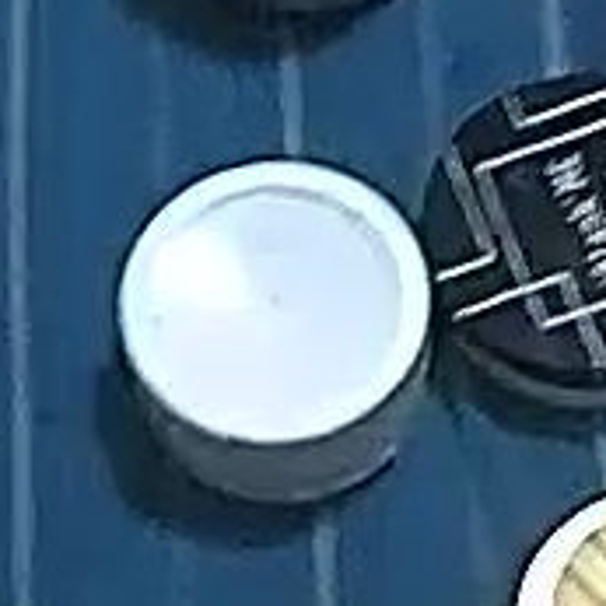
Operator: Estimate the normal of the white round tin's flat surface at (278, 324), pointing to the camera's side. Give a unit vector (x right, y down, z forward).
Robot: [-0.05, -0.43, -0.90]
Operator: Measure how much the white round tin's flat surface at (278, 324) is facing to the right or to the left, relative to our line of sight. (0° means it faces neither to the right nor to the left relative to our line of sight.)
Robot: 4 degrees to the left
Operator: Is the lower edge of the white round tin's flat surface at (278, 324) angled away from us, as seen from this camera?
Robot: No
